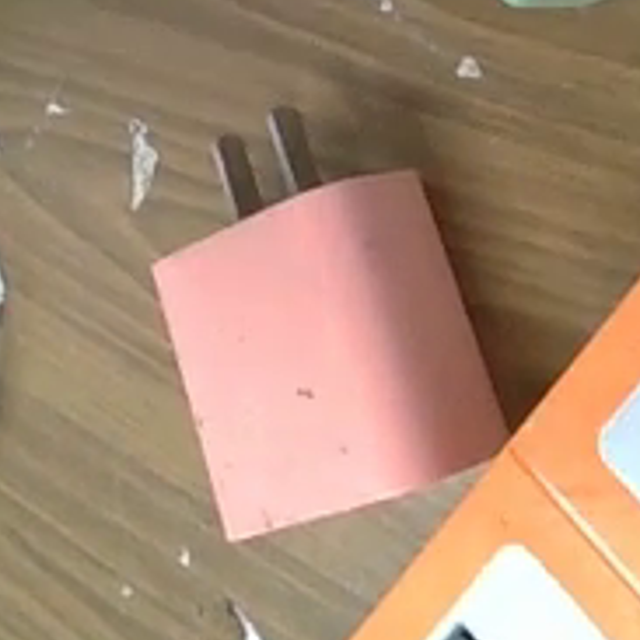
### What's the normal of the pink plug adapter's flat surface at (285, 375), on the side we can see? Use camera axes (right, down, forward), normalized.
x=-0.63, y=0.14, z=-0.76

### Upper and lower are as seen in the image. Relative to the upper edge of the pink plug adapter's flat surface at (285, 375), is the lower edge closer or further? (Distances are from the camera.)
further

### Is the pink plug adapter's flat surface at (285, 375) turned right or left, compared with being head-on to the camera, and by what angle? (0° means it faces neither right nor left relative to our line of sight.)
left by 41°

